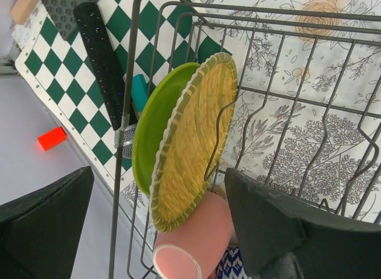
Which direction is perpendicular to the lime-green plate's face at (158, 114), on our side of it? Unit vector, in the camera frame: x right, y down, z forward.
[0.82, 0.35, -0.44]
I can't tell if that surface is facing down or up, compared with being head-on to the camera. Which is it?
down
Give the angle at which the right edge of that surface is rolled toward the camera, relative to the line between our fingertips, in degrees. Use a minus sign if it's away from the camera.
-50
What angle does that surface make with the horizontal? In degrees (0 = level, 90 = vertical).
81 degrees
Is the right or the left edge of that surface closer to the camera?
the left edge
